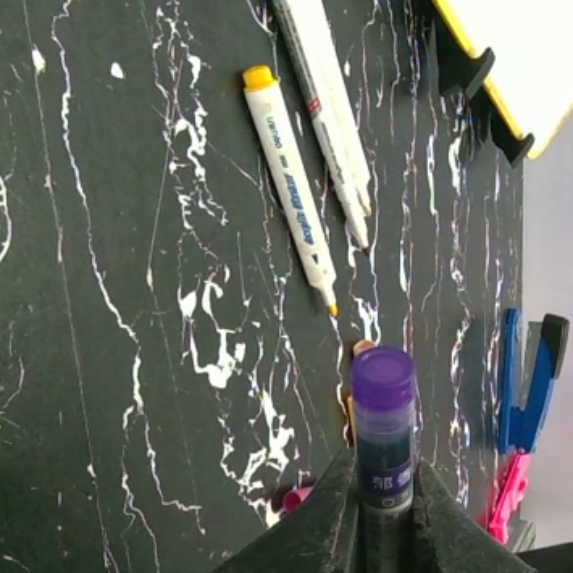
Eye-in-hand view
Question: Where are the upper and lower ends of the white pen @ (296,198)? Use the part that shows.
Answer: (254,66) and (333,315)

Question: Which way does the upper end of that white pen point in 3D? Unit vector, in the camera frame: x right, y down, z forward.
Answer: [-0.29, -0.84, -0.45]

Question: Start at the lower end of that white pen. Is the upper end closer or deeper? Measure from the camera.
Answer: closer

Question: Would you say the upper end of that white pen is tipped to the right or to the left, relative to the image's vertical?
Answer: left

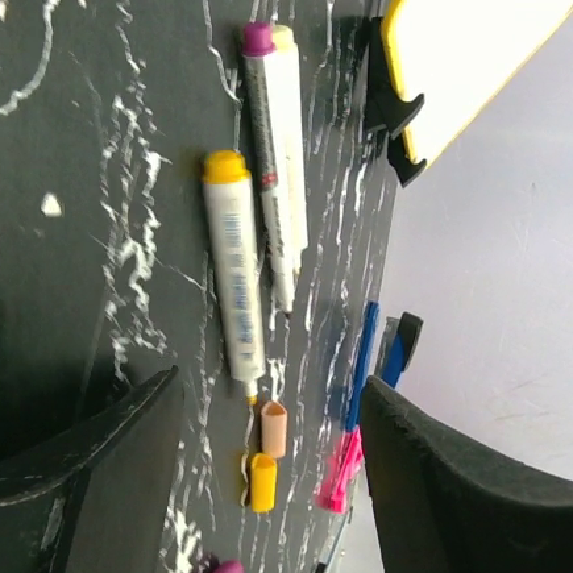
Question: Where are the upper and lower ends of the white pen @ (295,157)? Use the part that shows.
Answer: (288,24) and (302,275)

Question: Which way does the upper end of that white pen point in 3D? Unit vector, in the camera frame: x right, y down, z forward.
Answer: [-0.06, -0.72, -0.69]

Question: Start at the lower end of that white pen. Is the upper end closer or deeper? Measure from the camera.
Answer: closer

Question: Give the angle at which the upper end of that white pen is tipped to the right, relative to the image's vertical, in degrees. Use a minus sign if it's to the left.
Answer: -3

